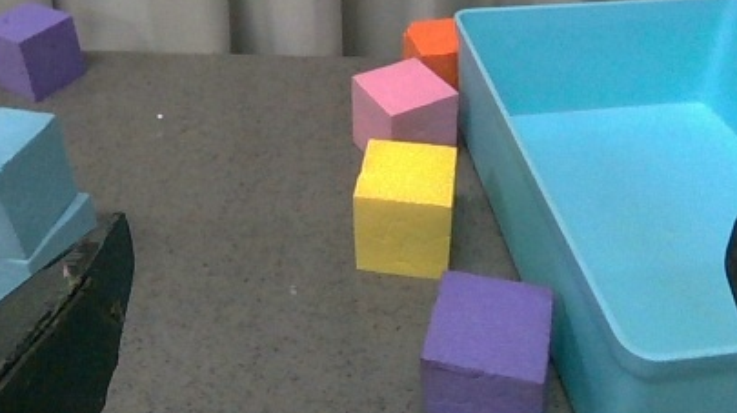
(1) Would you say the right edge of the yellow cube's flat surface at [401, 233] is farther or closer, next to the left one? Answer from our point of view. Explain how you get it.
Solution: Normal (right, down, forward): (-0.20, 0.68, -0.71)
Result: Closer.
